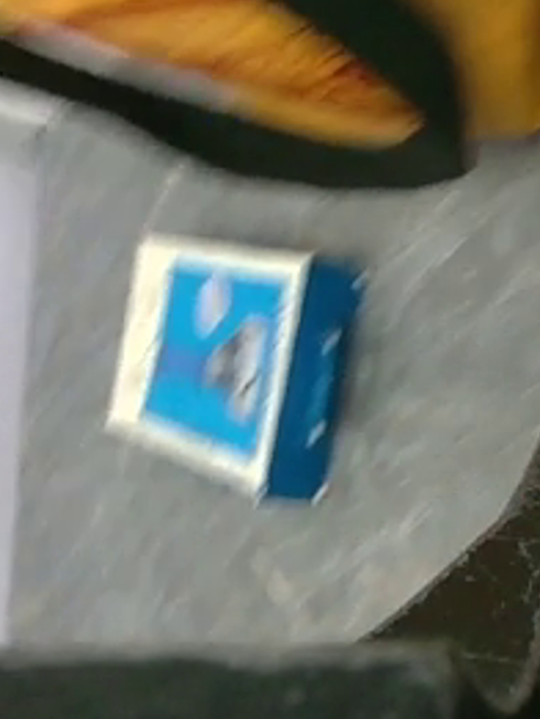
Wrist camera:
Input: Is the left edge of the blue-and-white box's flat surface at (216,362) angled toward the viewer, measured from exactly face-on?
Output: no
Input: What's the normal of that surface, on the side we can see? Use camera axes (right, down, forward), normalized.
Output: x=-0.86, y=-0.13, z=-0.49
